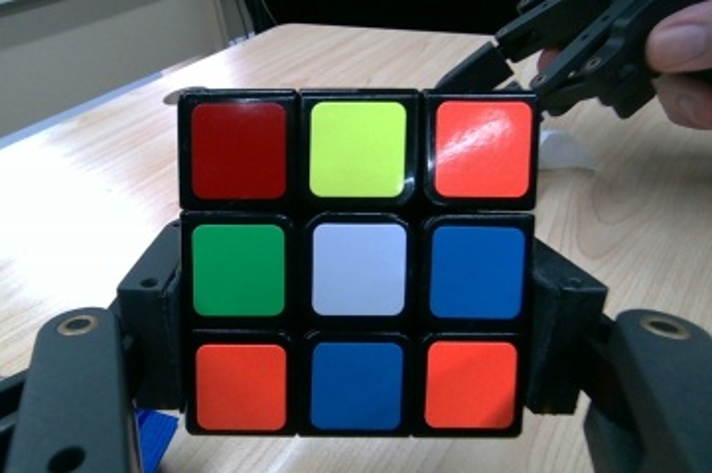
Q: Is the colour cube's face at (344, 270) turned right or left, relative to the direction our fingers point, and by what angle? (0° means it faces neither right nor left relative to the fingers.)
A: 2° left.
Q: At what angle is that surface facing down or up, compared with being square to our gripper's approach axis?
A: 15° up.
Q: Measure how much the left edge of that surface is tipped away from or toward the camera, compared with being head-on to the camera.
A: 5° toward the camera.
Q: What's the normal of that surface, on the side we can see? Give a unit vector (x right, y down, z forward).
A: x=0.11, y=0.06, z=-0.99
